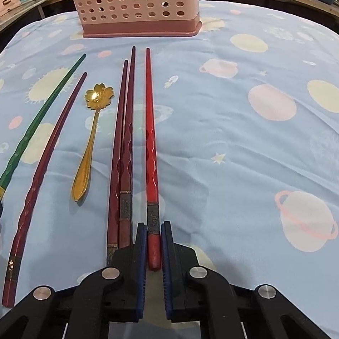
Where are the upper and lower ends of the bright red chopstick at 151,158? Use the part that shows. 147,48 and 155,270
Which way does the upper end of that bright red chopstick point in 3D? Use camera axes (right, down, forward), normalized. [-0.07, -0.84, 0.54]
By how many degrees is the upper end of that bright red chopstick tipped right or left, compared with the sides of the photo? 2 degrees left
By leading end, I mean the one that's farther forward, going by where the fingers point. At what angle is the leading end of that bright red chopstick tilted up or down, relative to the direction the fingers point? 43 degrees up
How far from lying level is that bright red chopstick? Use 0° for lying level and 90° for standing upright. 1 degree
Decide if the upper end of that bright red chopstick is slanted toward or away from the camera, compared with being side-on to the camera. away
